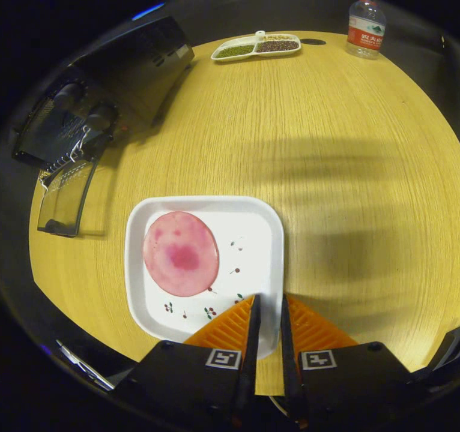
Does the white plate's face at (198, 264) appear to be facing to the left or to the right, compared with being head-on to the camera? Left
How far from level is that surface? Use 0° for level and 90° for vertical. 2°
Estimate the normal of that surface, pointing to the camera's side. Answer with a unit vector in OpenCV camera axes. [-0.32, -0.17, -0.93]
